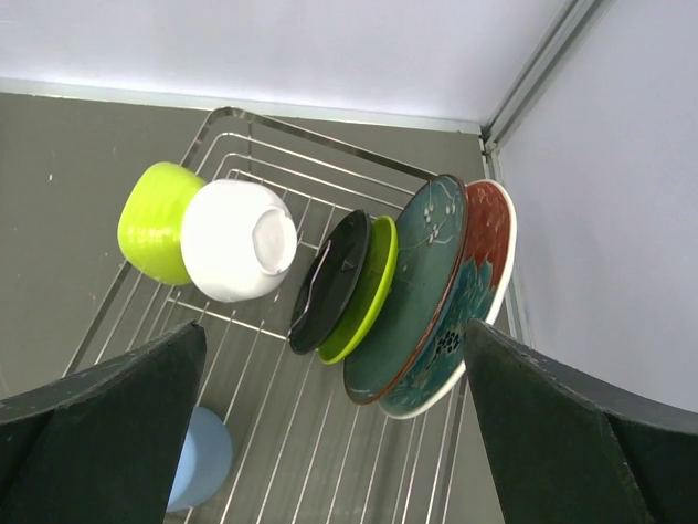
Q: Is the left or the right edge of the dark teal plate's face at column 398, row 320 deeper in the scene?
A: left
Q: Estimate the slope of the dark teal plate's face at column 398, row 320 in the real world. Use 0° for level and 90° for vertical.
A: 70°
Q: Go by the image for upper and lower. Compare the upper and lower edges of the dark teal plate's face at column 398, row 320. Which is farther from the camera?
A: upper
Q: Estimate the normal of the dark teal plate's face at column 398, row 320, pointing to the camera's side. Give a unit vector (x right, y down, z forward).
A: x=-0.83, y=-0.46, z=-0.32
